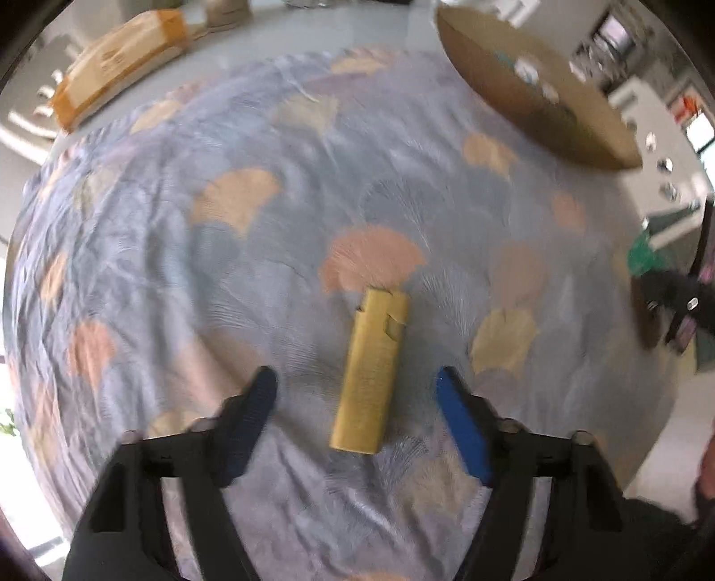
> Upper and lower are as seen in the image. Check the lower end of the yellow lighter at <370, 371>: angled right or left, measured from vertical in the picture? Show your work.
Ends: lower <354, 453>; upper <385, 288>
Result: Left
